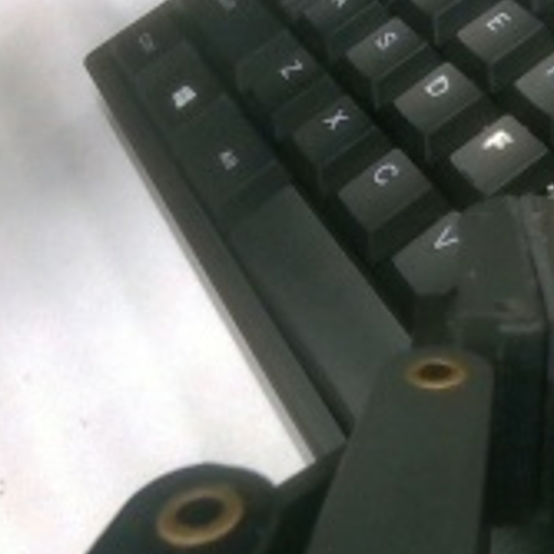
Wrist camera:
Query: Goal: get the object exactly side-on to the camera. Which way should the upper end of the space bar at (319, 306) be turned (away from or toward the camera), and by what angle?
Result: Turn it toward the camera by 33°
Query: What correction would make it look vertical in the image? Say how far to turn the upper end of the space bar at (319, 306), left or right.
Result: Turn it right by 31°
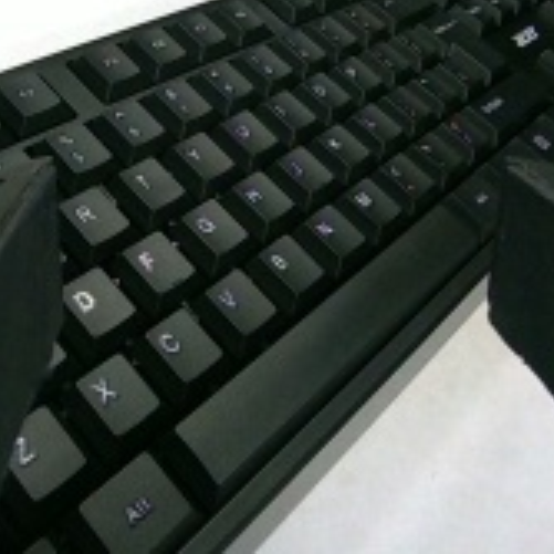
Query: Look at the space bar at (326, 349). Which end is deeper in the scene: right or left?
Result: Right
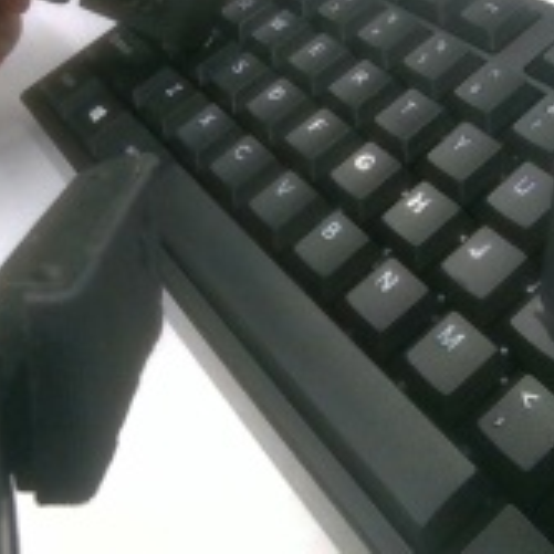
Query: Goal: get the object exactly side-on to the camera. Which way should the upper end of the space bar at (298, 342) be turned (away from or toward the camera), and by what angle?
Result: Turn it toward the camera by 33°
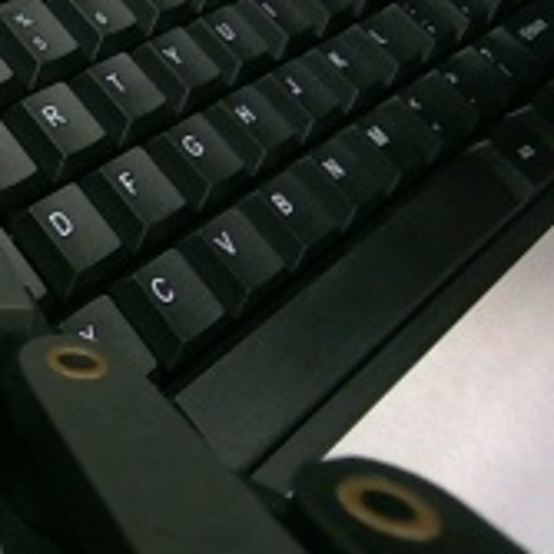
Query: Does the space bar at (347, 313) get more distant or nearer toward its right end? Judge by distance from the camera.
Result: More distant
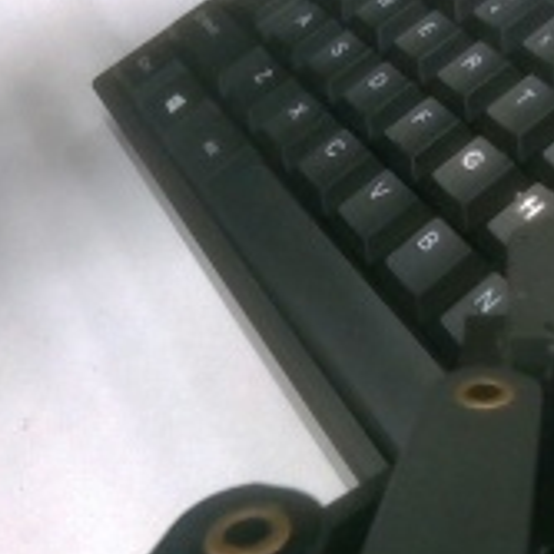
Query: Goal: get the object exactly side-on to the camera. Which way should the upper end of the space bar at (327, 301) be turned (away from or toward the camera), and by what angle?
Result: Turn it toward the camera by 41°
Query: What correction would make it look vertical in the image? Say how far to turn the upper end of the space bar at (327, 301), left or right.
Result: Turn it right by 37°
